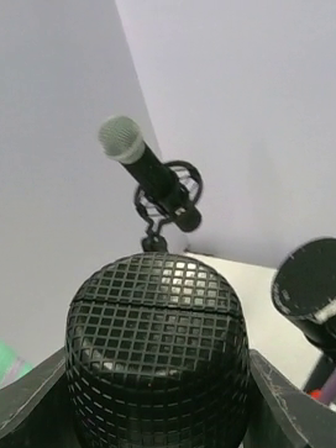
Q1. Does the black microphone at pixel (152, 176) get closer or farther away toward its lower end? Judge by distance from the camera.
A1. farther away

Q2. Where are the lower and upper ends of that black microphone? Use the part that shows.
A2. (198, 227) and (104, 122)

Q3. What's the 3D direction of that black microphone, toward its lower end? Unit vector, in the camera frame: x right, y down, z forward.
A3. x=0.46, y=0.46, z=0.76

